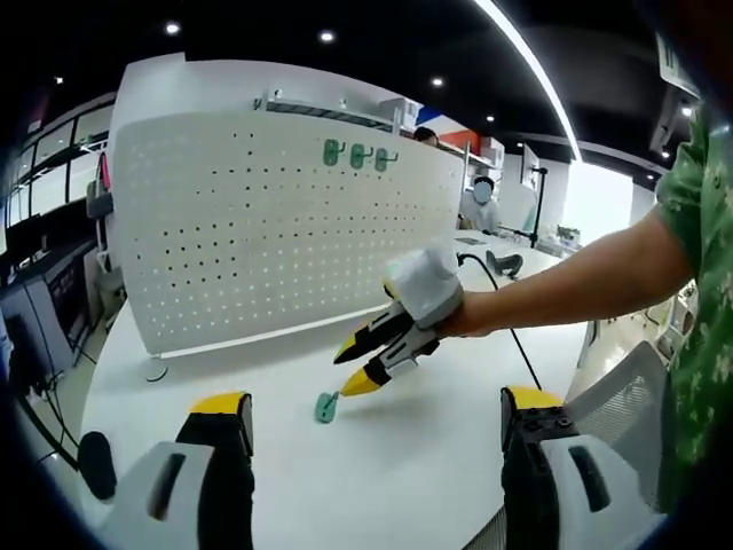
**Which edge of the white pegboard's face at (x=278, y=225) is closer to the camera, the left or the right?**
left

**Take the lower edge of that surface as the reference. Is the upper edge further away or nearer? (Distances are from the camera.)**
nearer

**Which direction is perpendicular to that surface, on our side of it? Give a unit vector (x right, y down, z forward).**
(0.56, 0.34, -0.75)

